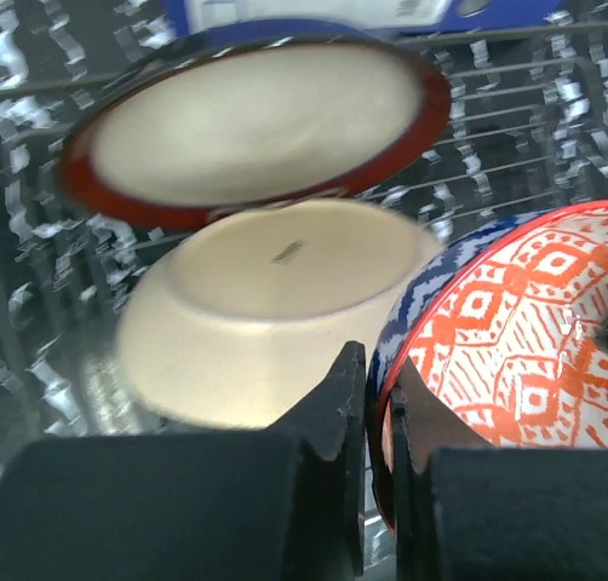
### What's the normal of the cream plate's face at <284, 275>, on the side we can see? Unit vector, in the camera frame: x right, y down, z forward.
[-0.13, -0.84, -0.53]

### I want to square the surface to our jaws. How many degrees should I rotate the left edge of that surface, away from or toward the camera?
Turn it toward the camera by 3 degrees.

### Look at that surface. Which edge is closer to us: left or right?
The right edge.

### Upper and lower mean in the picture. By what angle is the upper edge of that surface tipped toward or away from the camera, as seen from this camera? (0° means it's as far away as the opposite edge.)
Away from the camera by 60 degrees.

